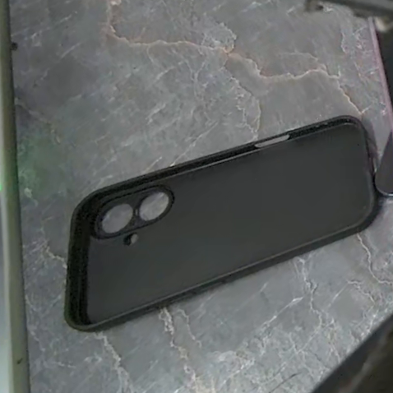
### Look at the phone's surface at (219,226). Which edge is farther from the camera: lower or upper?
the upper edge

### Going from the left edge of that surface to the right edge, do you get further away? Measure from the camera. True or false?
false

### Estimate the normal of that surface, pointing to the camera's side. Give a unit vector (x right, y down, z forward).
x=-0.45, y=-0.42, z=-0.79

